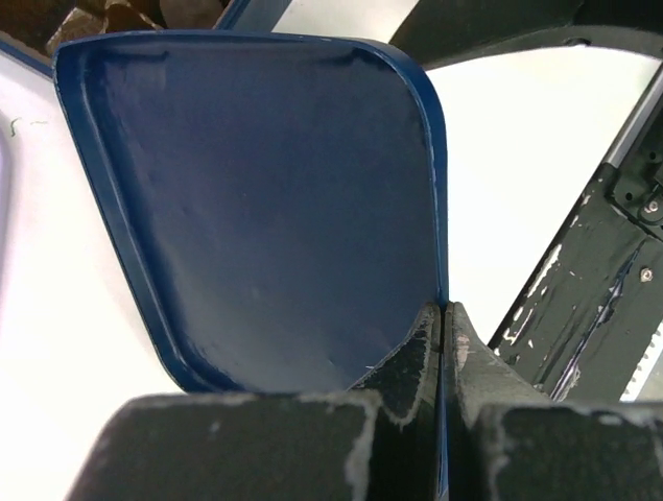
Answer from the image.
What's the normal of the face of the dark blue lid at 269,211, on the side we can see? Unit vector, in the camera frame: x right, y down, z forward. (-0.53, 0.37, -0.76)
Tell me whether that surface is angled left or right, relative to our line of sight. Left
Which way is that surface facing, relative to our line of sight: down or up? Down
